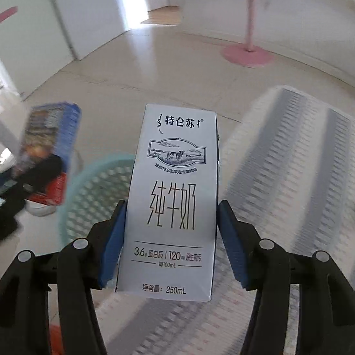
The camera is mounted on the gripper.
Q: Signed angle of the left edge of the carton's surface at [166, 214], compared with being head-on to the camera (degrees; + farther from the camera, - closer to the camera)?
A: -1
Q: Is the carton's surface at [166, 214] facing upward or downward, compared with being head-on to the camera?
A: Upward
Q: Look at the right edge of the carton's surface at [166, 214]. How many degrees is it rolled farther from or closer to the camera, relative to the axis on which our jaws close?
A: Farther from the camera by 3°
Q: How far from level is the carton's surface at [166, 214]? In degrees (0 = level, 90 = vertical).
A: 11°
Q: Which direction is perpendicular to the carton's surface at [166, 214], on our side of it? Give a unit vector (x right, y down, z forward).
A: x=0.07, y=-0.39, z=-0.92
